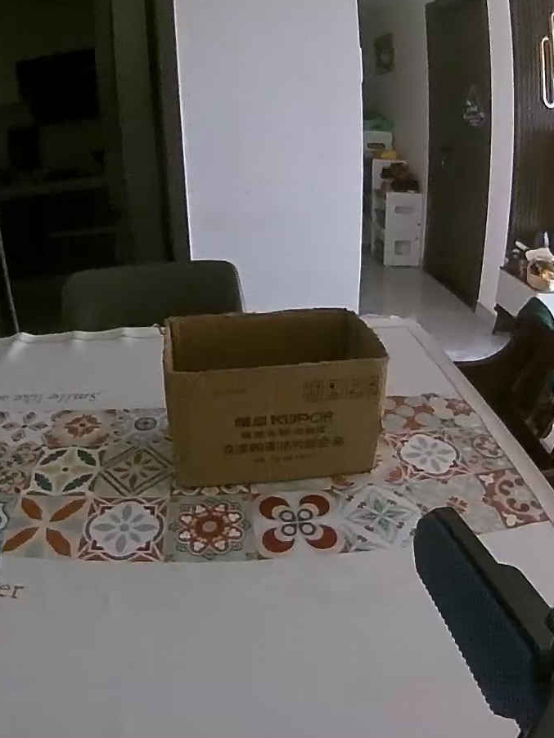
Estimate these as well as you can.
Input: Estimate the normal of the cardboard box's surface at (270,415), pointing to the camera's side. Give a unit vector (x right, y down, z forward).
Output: [0.16, 0.48, -0.86]
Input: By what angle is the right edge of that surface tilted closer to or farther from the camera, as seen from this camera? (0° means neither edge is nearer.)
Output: Farther from the camera by 10°
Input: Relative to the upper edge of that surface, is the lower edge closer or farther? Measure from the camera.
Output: Farther
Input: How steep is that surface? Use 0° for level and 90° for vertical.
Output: 89°
